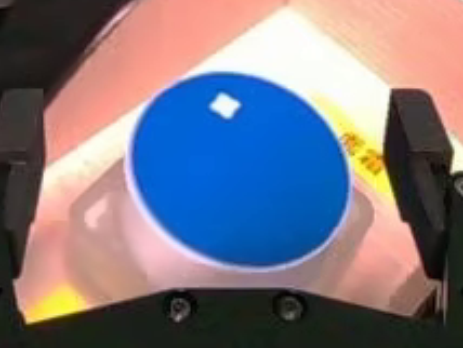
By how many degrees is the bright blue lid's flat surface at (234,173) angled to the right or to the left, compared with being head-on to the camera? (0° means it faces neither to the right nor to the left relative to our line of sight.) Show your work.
Normal (right, down, forward): [0.12, -0.60, -0.79]
Result: Right by 9 deg.
